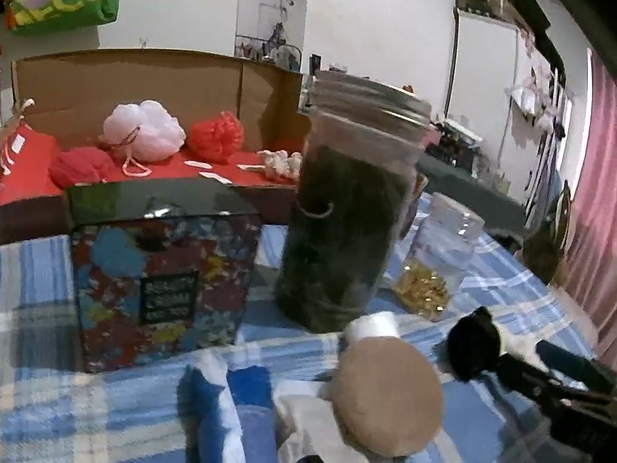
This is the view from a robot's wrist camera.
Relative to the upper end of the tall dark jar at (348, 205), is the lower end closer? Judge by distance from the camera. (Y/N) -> N
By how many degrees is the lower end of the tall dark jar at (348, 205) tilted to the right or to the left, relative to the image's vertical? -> 14° left
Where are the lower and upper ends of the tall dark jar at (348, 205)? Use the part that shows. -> (310, 330) and (371, 79)
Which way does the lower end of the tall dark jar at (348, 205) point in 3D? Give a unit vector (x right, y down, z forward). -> (-0.25, 0.91, 0.32)
